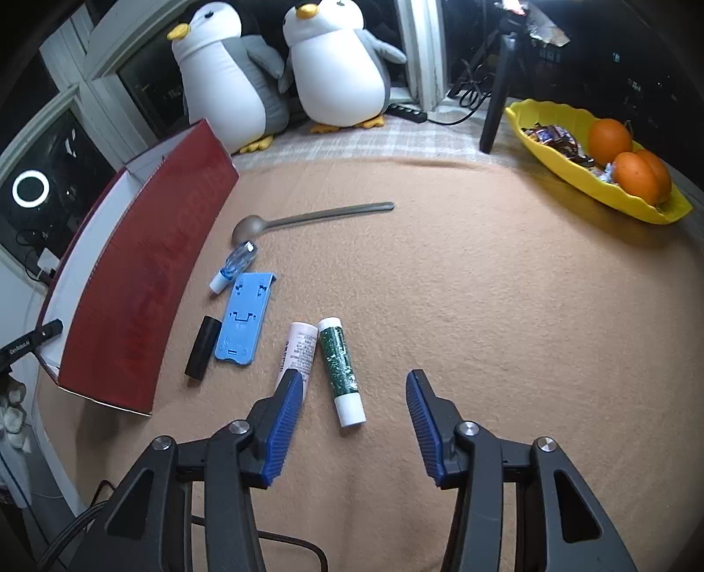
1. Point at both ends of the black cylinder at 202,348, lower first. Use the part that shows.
192,379 and 213,318
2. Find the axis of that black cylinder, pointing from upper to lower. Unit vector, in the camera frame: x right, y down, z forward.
(-0.22, 0.86, -0.45)
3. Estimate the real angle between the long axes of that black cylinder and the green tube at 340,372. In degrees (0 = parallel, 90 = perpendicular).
28 degrees
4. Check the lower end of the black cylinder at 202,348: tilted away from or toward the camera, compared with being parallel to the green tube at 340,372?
Away from the camera
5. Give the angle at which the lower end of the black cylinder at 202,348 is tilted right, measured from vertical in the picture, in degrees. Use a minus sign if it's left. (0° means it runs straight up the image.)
-19
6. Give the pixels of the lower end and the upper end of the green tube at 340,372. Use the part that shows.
355,426 and 326,317
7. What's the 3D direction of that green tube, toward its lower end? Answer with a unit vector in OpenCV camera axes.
(0.25, 0.82, -0.52)
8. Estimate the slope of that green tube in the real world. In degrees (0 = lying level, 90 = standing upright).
2 degrees
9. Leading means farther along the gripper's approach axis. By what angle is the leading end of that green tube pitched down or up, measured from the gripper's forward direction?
Up by 47 degrees
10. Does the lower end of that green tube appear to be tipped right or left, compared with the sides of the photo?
Right
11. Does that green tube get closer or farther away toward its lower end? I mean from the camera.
Closer
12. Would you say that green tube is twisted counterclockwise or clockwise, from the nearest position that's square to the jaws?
Counterclockwise
